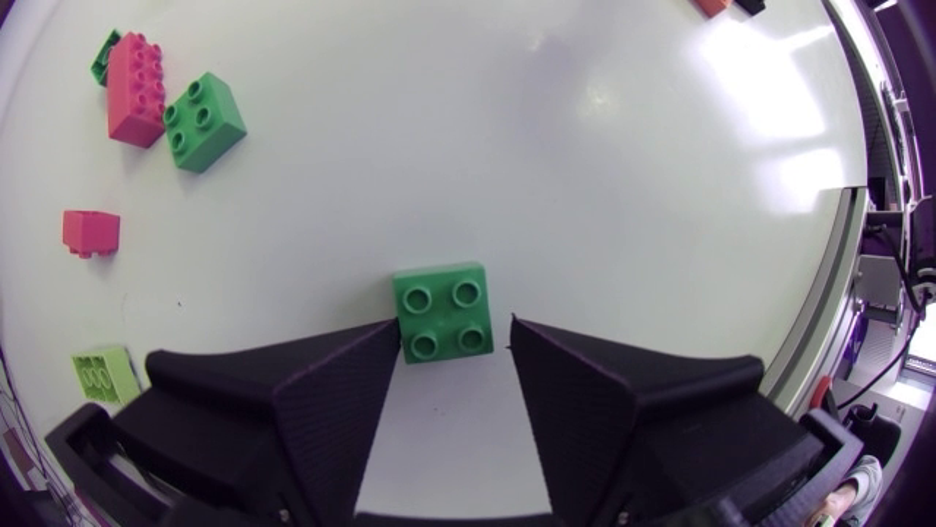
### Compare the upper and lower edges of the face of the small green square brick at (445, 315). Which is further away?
lower

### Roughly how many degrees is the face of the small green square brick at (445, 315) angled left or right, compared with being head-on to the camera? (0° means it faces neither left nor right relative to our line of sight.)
1° right

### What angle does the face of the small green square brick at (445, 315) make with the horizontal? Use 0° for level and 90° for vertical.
2°

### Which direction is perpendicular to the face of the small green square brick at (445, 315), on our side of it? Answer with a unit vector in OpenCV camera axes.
(0.08, 0.08, -0.99)

